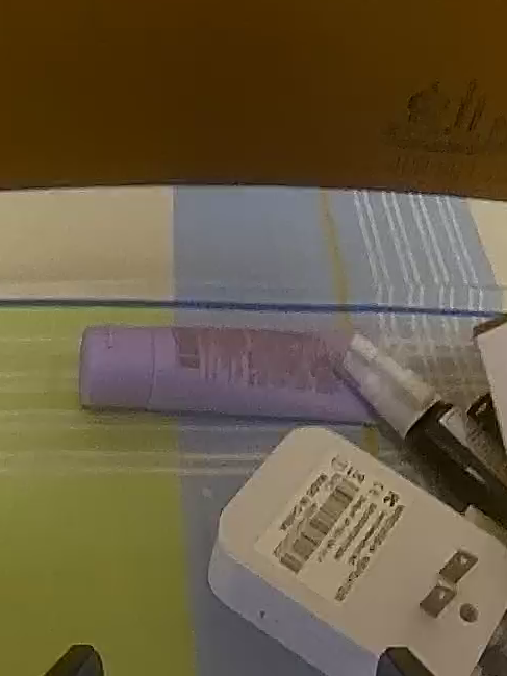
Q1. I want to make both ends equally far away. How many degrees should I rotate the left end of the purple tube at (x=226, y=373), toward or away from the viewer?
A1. turn it away from the viewer by 21 degrees

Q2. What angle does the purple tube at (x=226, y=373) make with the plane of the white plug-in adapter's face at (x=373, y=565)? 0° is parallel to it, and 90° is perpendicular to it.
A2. 10 degrees

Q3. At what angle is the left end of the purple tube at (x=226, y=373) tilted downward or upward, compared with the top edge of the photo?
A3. up by 2 degrees

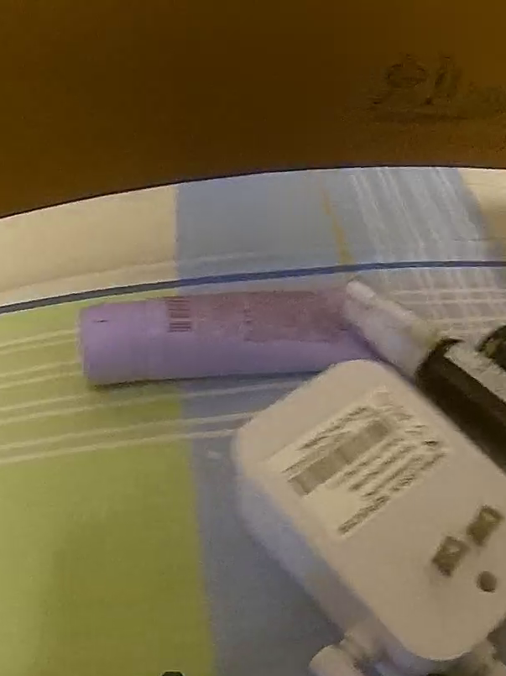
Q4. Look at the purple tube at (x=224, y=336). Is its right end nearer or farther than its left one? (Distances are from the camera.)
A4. farther

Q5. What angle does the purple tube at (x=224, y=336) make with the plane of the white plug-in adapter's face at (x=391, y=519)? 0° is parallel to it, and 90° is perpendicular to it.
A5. 14 degrees

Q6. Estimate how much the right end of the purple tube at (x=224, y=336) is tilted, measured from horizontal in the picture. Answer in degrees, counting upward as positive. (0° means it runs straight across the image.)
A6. 3

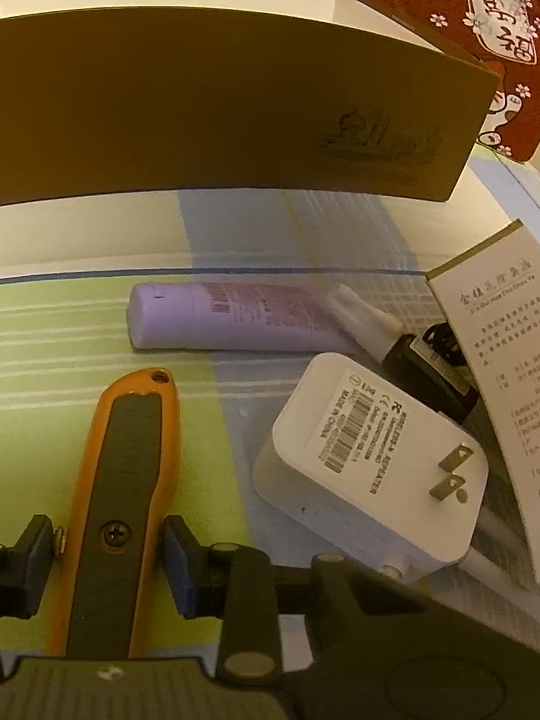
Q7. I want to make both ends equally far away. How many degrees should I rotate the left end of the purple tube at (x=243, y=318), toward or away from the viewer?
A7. turn it away from the viewer by 27 degrees

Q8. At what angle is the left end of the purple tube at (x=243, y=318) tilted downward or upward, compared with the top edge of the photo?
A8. up by 3 degrees

